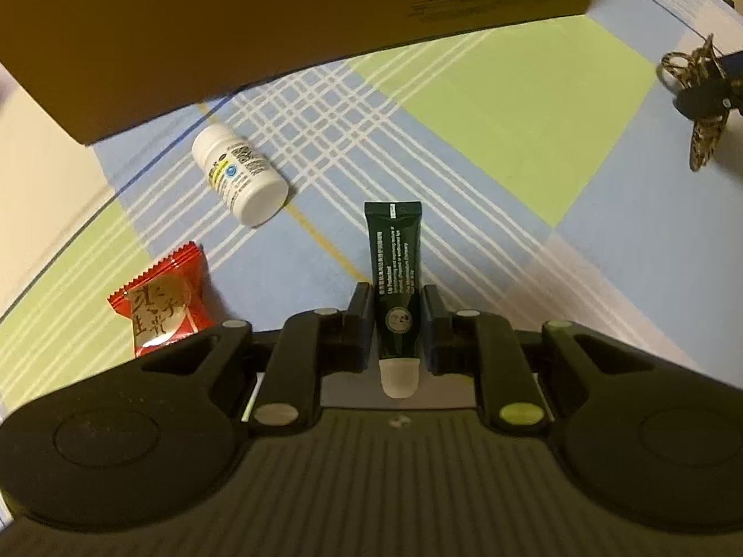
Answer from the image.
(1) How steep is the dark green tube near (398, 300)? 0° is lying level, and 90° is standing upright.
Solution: 8 degrees
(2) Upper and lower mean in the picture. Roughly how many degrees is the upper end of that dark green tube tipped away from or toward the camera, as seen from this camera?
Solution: 2 degrees away from the camera
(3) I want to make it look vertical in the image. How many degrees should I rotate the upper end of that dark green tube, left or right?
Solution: Turn it 1 degree right
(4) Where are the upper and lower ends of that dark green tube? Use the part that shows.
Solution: (397, 201) and (399, 398)
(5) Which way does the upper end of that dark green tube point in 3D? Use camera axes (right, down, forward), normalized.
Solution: x=0.00, y=-1.00, z=0.09
